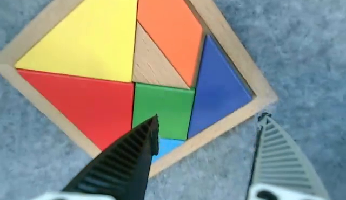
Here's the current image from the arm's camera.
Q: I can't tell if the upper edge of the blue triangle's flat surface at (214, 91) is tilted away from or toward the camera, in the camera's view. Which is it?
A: Toward.
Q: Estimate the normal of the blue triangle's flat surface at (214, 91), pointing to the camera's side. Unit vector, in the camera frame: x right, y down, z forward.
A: x=-0.04, y=0.45, z=-0.89
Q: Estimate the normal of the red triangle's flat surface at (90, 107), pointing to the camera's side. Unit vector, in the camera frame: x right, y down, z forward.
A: x=-0.05, y=0.44, z=-0.90
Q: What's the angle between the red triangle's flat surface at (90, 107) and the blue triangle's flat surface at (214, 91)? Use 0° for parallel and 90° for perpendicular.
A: 1°.
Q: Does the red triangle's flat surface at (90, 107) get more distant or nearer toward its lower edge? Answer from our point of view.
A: More distant.
